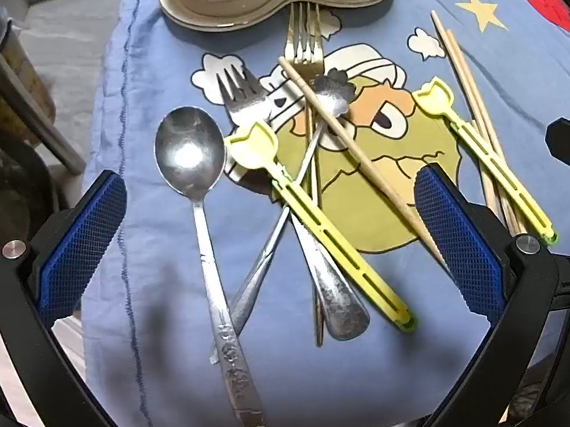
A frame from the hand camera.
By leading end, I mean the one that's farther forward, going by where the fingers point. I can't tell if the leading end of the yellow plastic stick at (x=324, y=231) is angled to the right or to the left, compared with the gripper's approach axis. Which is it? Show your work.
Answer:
Ends: upper (x=238, y=128); lower (x=414, y=328)
Axis, lower to upper (right, down, forward): [-0.62, -0.77, 0.11]
Fingers: [-0.04, -0.62, 0.79]
Result: to the left
